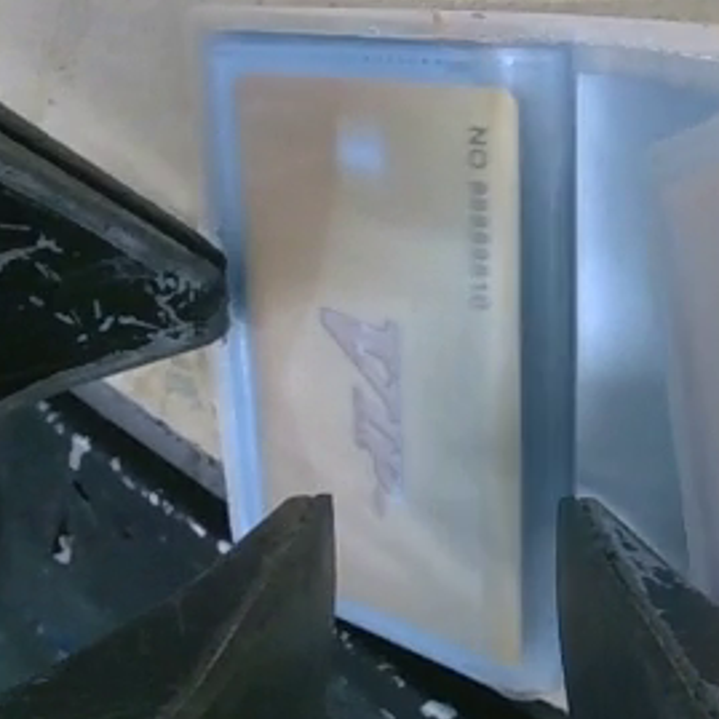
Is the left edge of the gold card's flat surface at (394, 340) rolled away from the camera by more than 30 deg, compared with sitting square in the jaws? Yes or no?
yes

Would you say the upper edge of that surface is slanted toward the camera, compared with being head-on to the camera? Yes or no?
yes

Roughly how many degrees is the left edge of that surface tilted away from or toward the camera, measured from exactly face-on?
43 deg away

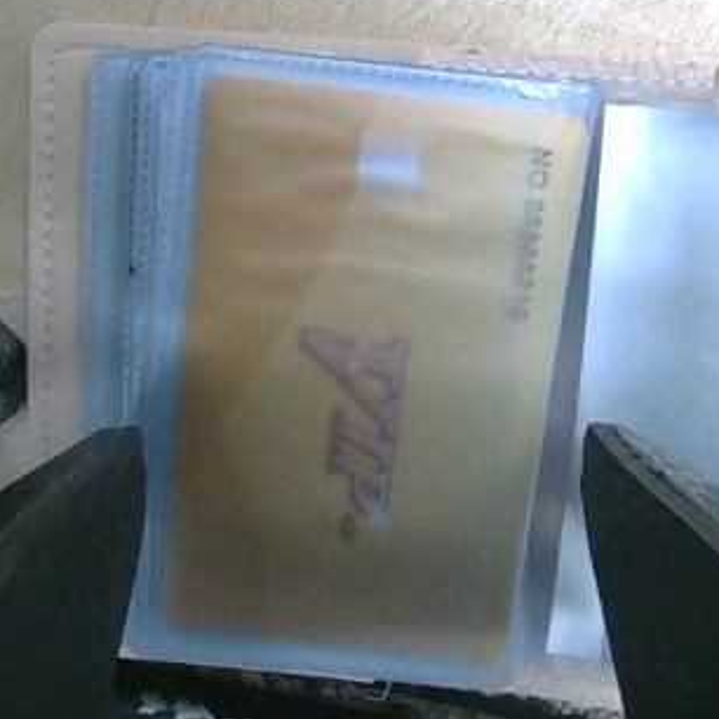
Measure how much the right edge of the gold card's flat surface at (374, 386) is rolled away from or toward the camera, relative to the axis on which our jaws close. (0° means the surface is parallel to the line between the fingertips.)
2 deg away

